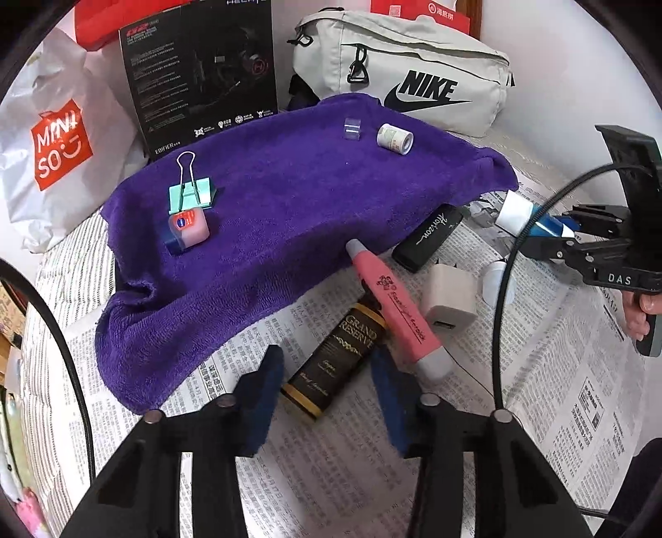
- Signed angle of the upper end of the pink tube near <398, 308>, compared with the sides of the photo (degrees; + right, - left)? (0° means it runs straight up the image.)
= -33
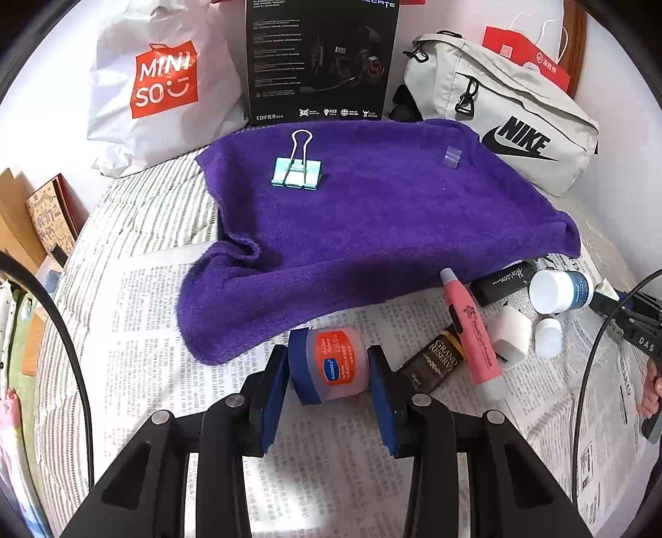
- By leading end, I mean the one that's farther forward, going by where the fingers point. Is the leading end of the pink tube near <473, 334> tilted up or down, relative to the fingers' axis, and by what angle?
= 40 degrees up
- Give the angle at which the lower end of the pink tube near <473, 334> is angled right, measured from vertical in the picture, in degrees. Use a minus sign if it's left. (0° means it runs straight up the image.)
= 21
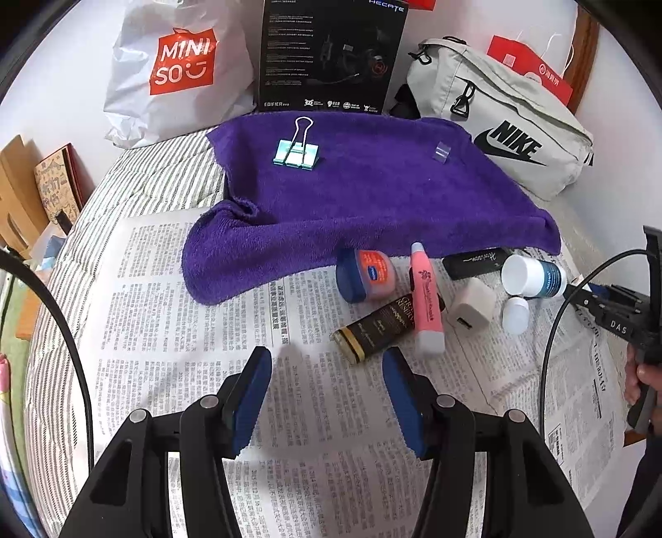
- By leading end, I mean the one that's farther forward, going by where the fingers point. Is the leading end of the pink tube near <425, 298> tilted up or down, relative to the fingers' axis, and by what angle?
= 37 degrees up
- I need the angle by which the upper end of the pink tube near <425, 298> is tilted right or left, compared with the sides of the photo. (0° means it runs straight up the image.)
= 8 degrees left
